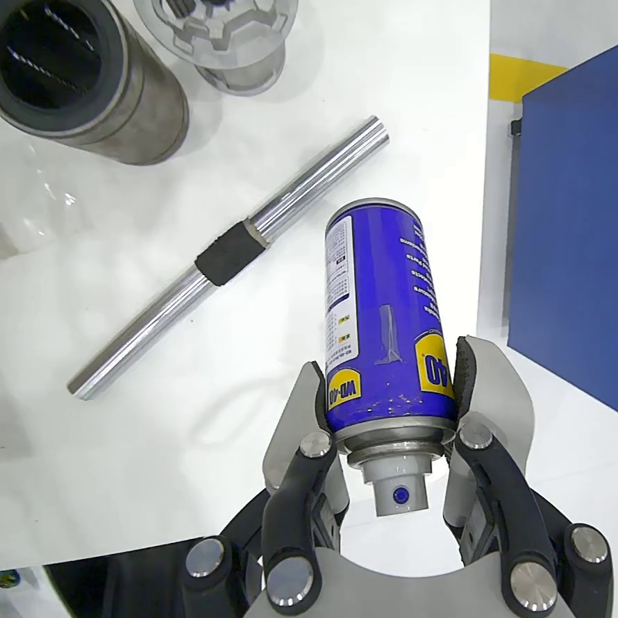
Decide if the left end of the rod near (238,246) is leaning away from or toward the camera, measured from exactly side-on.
away from the camera

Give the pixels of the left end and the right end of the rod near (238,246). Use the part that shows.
(76,396) and (383,125)

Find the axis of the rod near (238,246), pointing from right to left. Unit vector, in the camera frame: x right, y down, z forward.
(-0.73, 0.66, 0.19)

